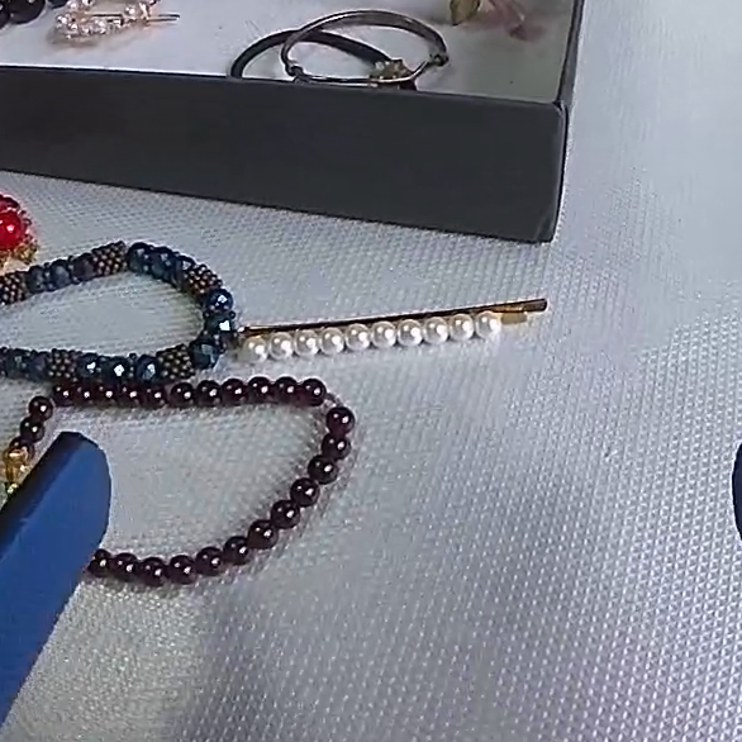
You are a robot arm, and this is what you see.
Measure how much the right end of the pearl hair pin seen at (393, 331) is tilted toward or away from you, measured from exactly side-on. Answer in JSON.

{"direction": "none", "degrees": 0}

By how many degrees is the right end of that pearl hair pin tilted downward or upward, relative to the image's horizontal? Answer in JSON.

{"direction": "up", "degrees": 6}

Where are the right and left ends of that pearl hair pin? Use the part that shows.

(548, 313) and (237, 347)

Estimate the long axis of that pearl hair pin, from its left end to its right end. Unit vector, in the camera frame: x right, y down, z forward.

x=0.99, y=-0.11, z=-0.03

